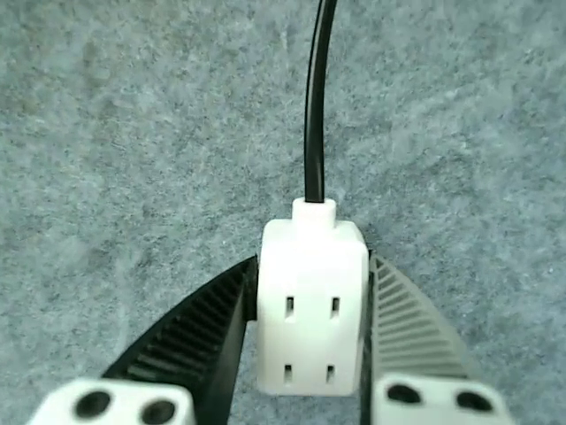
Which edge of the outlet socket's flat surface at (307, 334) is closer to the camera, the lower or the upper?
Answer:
upper
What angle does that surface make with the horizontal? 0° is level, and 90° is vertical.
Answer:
7 deg
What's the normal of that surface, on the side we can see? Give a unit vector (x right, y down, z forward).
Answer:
[-0.11, 0.23, -0.97]
